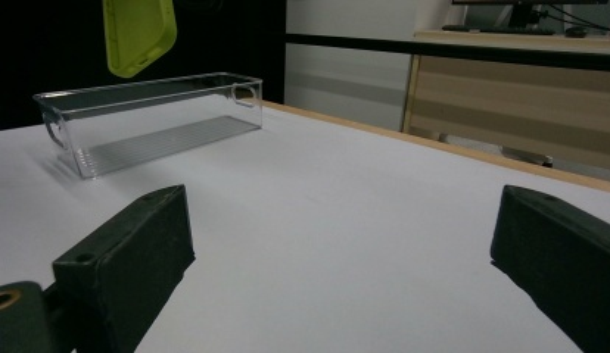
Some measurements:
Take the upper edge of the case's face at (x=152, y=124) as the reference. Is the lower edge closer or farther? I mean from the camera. farther
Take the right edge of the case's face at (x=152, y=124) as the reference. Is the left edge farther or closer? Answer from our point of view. closer
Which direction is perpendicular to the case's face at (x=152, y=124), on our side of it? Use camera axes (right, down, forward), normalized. (0.76, 0.38, -0.52)
